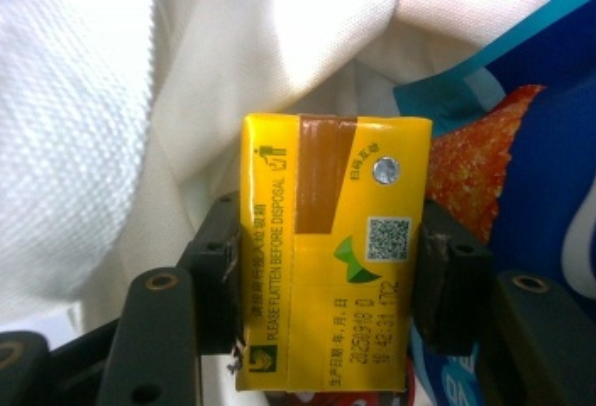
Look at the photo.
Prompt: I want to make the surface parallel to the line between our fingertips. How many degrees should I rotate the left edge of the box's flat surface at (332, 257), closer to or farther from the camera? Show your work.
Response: Normal (right, down, forward): x=0.06, y=0.16, z=-0.98
Line between the fingertips: x=1.00, y=0.01, z=0.04
Result: Turn it 1° farther from the camera

